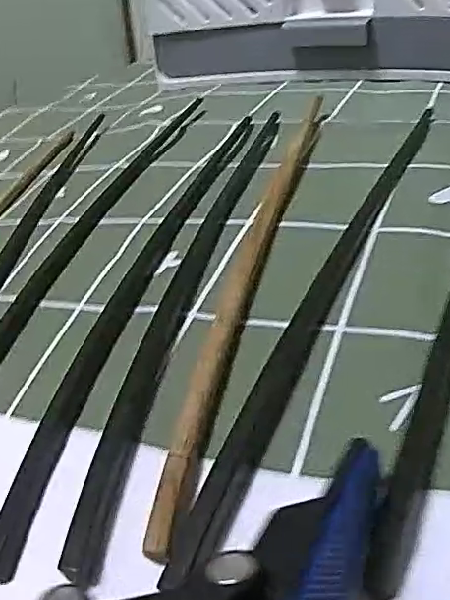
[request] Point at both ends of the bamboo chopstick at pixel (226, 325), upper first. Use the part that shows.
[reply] (324, 97) and (156, 561)
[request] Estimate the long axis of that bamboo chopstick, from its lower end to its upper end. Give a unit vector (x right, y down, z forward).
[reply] x=0.26, y=-0.64, z=0.72
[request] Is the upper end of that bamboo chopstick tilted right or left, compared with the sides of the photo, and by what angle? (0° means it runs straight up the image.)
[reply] right by 20°
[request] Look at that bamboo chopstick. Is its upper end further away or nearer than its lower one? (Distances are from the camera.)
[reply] further away
